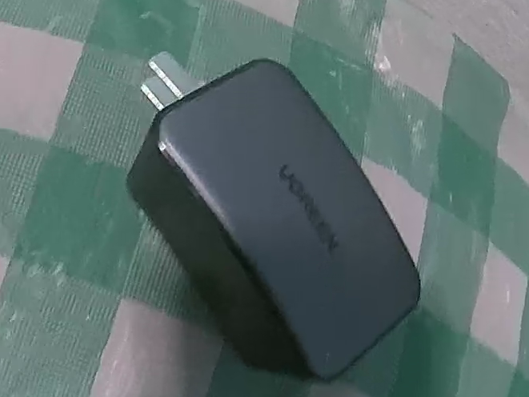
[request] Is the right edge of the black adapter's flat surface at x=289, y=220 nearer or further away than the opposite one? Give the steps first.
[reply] Normal (right, down, forward): x=0.43, y=-0.29, z=-0.86
Result: Further away.
